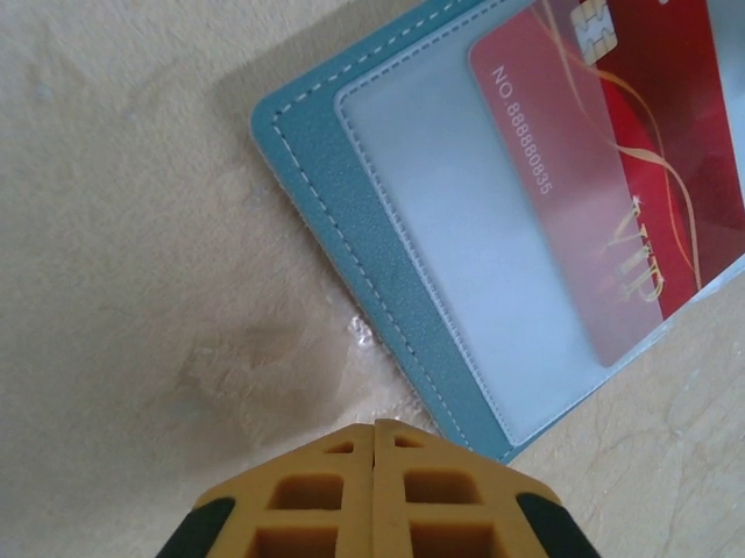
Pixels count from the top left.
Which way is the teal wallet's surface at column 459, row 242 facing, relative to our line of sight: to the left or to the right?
right
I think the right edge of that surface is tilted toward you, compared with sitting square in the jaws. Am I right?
no
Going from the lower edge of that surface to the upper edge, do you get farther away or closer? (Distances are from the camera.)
closer
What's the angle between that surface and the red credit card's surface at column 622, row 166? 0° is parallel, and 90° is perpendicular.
1°
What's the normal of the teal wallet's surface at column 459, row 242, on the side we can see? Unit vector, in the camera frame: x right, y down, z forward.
(0.31, 0.30, -0.90)
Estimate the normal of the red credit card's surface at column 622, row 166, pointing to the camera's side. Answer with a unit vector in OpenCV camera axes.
(0.33, 0.31, -0.89)
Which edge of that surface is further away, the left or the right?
right
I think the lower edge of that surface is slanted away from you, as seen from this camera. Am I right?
yes
